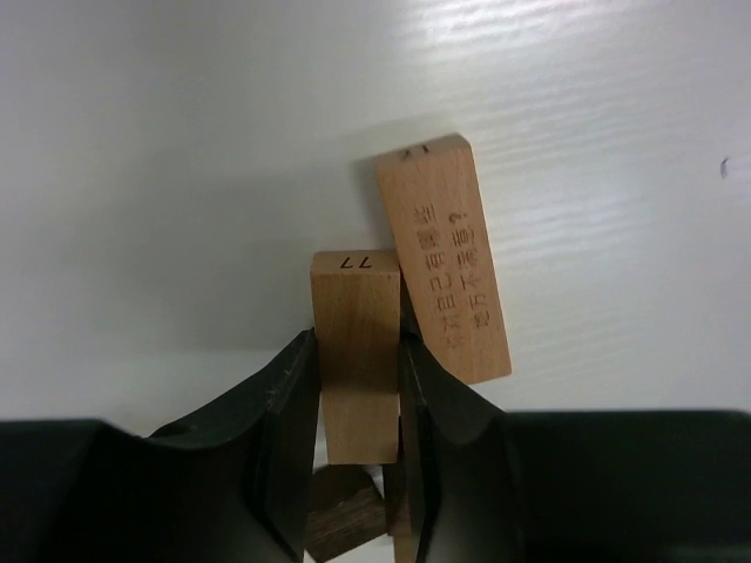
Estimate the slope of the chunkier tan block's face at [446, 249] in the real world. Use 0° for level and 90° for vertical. 4 degrees
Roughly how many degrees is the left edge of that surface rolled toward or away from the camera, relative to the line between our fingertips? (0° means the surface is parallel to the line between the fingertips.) 0 degrees
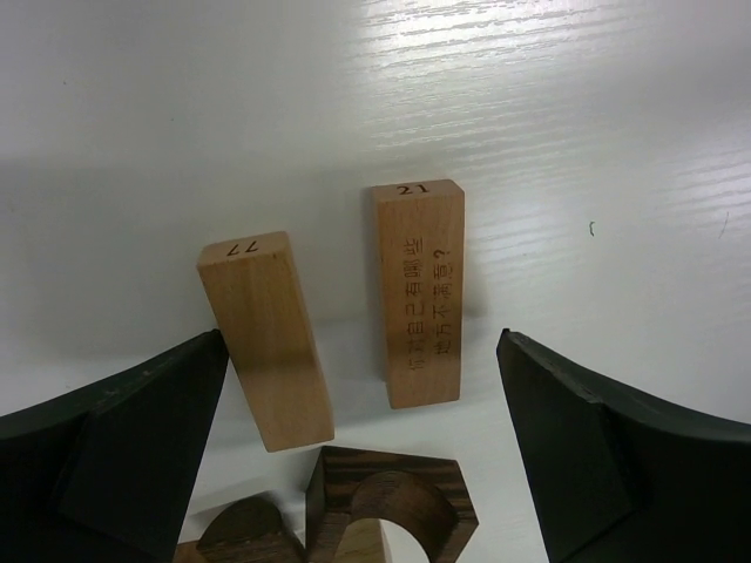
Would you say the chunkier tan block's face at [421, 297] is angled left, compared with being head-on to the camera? No
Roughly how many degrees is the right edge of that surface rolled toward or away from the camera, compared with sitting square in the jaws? 7 degrees away
